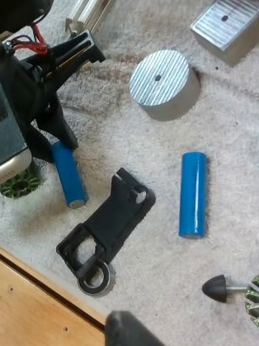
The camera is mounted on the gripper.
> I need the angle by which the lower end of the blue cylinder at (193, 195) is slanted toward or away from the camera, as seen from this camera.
Toward by 17 degrees.
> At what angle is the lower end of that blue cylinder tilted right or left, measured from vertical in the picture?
Left by 3 degrees.
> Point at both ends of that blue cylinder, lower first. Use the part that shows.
(191, 237) and (195, 152)
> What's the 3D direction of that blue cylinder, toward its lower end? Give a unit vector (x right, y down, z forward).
[-0.07, 0.94, -0.32]
